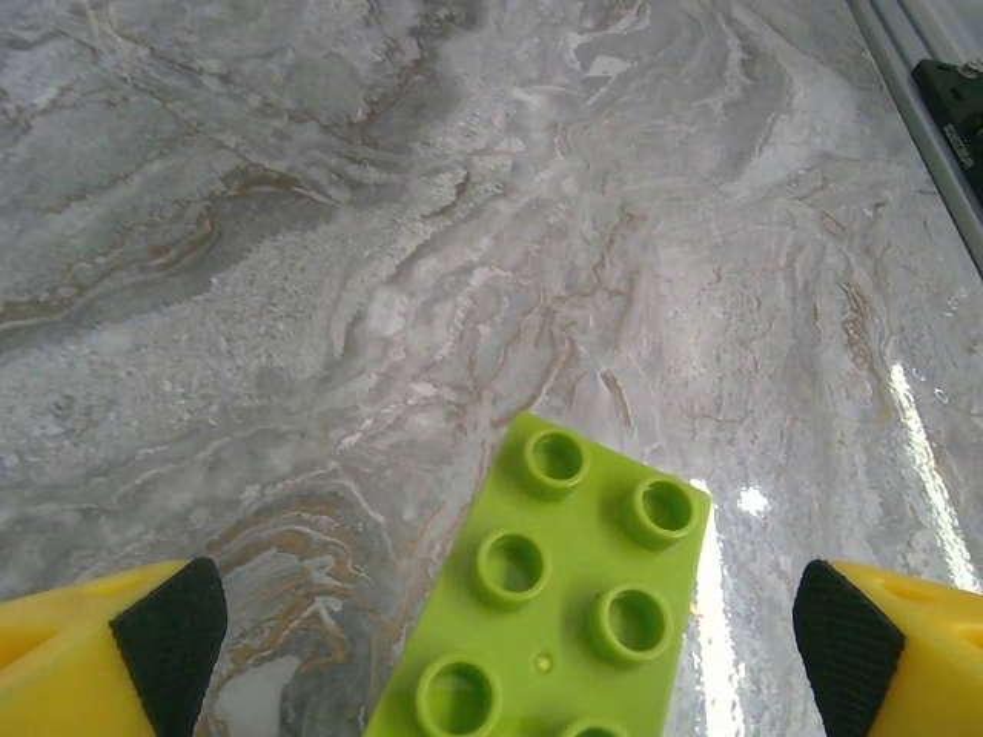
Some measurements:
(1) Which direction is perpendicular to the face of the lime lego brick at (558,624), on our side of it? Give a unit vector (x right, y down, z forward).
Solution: [0.15, -0.60, -0.78]
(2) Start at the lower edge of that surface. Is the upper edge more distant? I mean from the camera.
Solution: yes
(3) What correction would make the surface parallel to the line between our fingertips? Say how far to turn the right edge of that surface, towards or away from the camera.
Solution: turn it towards the camera by 10 degrees
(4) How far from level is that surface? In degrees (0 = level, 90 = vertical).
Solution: 3 degrees
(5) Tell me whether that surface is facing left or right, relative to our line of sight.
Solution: right
